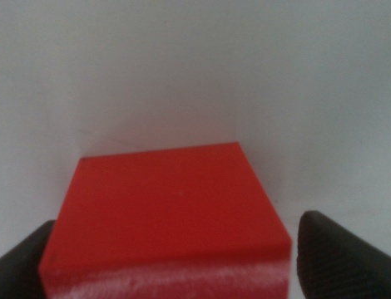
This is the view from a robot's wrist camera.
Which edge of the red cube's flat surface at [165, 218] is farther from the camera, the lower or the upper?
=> upper
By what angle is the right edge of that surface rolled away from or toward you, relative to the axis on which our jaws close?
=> 0°
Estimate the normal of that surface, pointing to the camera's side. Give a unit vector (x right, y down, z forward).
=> x=-0.01, y=-0.87, z=-0.50
